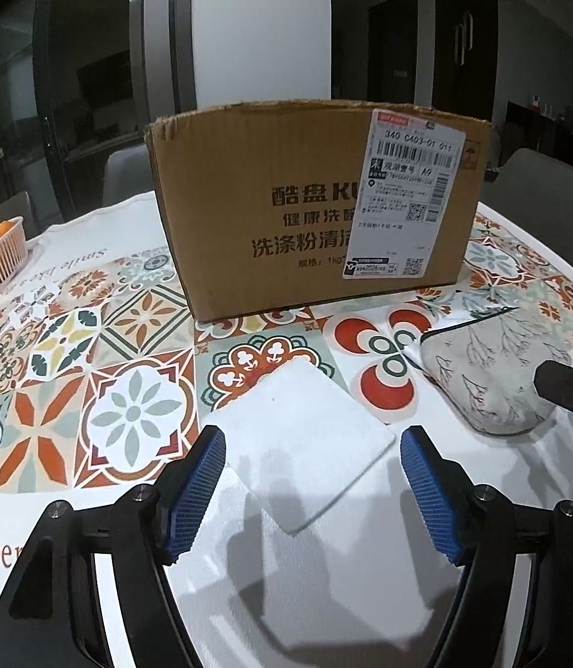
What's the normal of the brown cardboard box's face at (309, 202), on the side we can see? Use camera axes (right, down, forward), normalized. x=0.19, y=0.67, z=-0.72
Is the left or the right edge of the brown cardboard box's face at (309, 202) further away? the right edge
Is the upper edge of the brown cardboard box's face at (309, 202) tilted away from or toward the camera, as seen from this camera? toward
